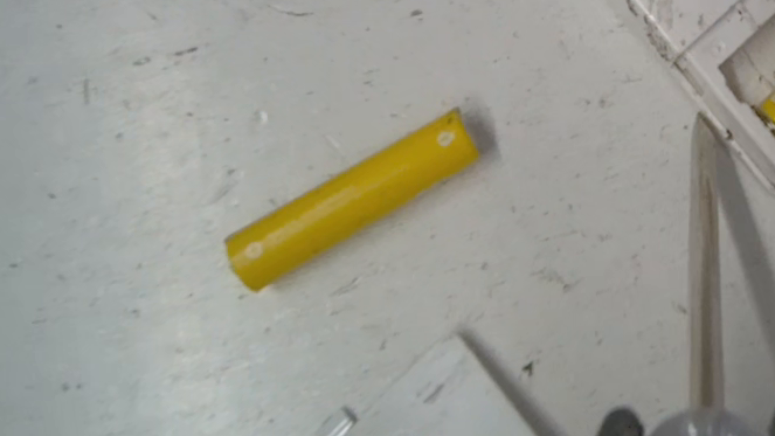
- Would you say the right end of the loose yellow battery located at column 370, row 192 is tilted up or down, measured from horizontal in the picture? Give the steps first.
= Ends: right column 488, row 121; left column 234, row 273
Result: up
